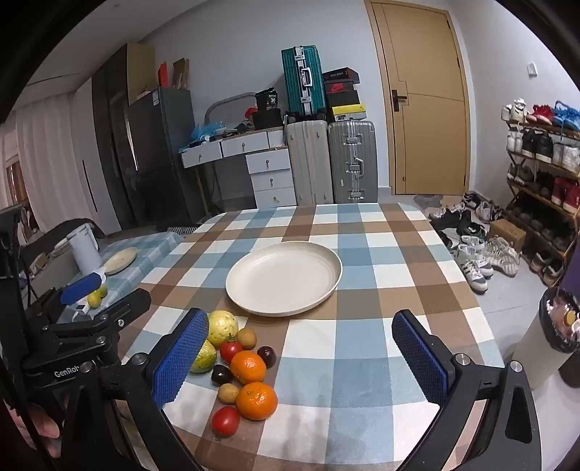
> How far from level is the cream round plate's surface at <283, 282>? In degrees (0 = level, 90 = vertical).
1 degree
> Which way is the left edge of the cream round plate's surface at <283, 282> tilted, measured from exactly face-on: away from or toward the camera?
Away
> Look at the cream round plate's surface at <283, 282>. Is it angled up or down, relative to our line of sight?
Up
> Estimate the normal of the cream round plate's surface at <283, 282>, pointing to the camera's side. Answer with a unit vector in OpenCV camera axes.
(-0.16, -0.88, -0.44)
